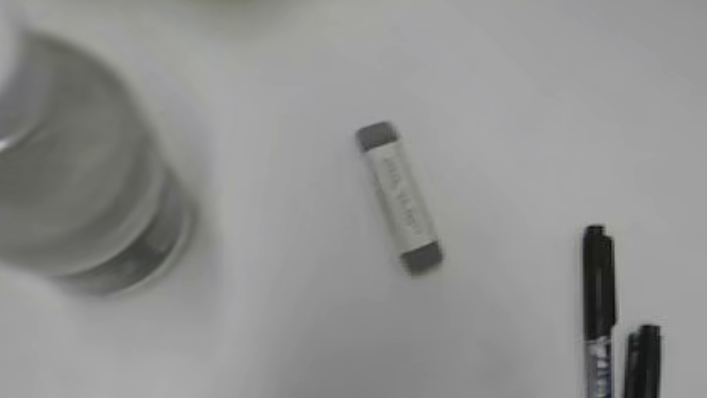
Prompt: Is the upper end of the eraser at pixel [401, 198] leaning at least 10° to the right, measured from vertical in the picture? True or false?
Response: false

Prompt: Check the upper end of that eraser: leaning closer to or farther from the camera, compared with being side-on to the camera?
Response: farther

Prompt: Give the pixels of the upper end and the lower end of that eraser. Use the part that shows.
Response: [374, 124] and [427, 271]

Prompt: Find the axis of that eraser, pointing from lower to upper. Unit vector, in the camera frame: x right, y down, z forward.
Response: (-0.32, -0.93, 0.19)

